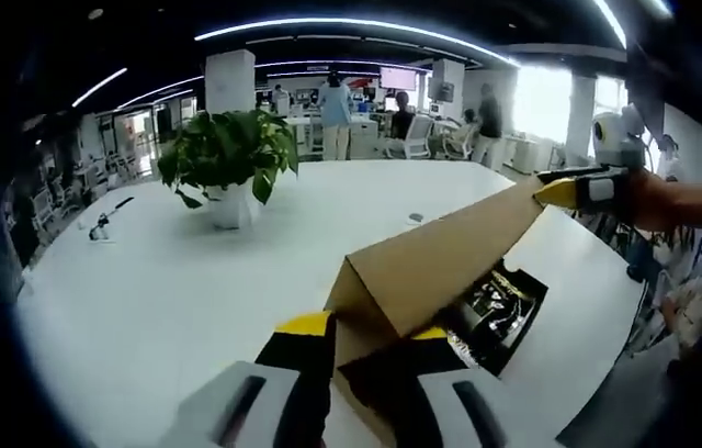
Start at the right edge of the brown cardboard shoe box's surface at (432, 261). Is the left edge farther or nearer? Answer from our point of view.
nearer
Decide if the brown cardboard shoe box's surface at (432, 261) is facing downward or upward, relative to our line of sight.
upward
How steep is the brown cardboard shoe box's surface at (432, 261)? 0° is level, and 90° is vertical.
15 degrees
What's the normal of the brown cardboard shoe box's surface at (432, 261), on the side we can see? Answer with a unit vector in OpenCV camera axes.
(0.15, -0.71, -0.68)
